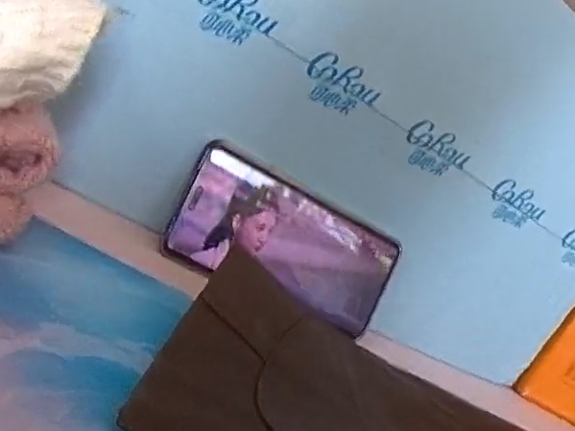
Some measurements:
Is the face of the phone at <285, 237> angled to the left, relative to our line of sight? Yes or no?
No.
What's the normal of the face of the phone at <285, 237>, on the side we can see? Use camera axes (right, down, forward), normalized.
(0.34, 0.09, -0.94)
